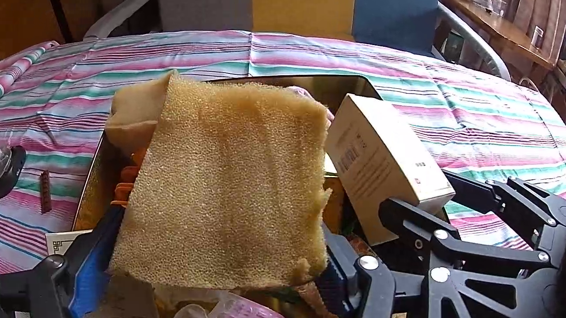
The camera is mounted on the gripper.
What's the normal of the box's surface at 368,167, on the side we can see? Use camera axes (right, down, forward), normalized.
[-0.88, 0.02, -0.48]
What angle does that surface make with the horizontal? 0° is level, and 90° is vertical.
73 degrees.
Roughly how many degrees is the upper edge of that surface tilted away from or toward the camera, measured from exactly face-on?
Toward by 3 degrees.
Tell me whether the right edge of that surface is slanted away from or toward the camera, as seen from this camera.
Toward.
